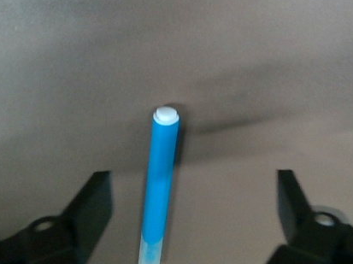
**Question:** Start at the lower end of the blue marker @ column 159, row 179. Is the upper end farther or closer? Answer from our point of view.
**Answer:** Closer

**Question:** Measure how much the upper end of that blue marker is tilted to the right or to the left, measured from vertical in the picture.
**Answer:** Right by 7 degrees

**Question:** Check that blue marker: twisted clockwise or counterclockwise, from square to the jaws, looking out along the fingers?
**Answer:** CW

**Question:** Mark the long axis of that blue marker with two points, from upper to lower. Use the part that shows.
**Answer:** column 167, row 107 and column 149, row 263

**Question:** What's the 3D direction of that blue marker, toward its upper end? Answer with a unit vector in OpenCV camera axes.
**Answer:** [0.10, -0.86, -0.50]

